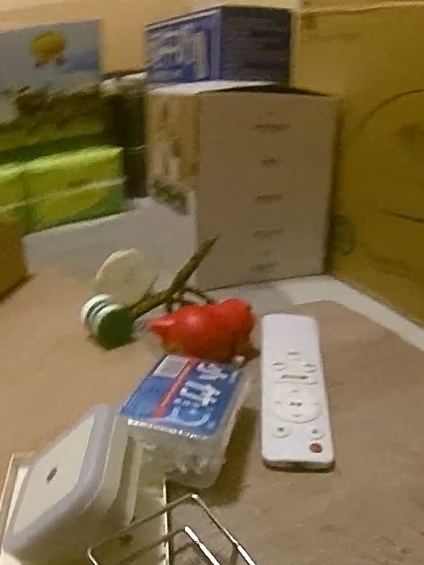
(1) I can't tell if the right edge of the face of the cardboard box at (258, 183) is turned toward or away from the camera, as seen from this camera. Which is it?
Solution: away
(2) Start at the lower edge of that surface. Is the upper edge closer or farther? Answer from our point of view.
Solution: closer
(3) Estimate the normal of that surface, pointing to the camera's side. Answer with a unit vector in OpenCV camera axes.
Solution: x=0.38, y=0.33, z=-0.86
